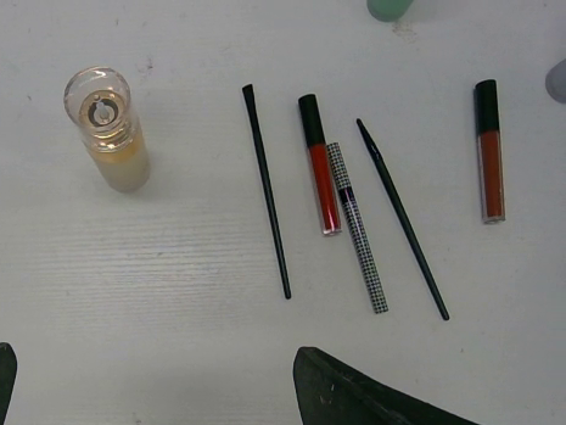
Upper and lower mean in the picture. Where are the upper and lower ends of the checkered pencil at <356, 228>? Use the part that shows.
<331, 144> and <381, 312>
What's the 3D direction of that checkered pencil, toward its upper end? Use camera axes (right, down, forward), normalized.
[-0.29, -0.94, 0.16]
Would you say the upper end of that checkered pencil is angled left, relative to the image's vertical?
yes
